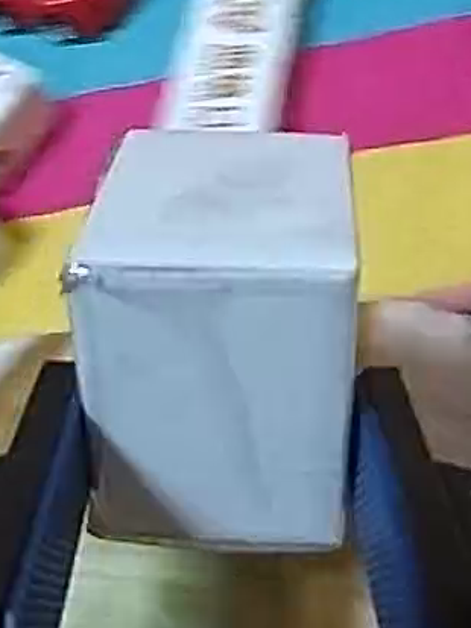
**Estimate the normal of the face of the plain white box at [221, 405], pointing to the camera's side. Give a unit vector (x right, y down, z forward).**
x=-0.04, y=0.48, z=-0.88

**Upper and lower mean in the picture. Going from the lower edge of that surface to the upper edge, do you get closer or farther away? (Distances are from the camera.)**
closer

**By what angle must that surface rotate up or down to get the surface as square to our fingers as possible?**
turn it up by 4°

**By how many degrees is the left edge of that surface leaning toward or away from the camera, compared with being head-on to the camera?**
away by 3°

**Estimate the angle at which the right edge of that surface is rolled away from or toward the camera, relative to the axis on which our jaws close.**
toward by 3°

